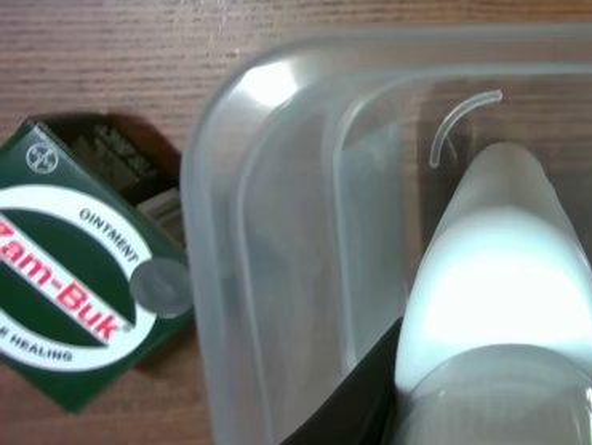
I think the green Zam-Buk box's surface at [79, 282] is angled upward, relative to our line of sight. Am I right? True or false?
False.
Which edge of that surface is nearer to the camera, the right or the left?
The right edge.
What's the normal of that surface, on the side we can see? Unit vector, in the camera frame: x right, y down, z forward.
x=-0.32, y=0.33, z=-0.89
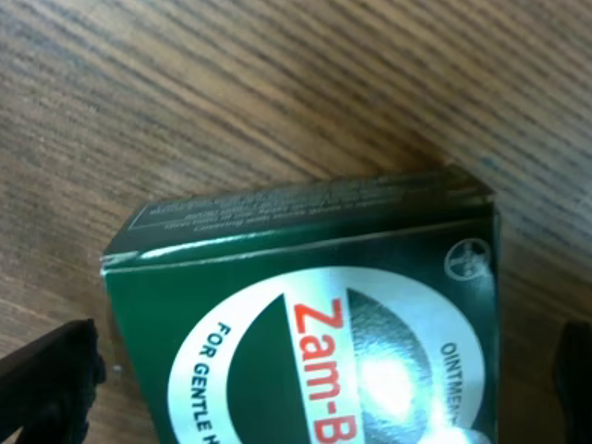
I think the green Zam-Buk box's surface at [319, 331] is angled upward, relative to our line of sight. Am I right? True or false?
False.
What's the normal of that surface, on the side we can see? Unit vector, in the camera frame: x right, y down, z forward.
x=0.01, y=0.42, z=-0.91
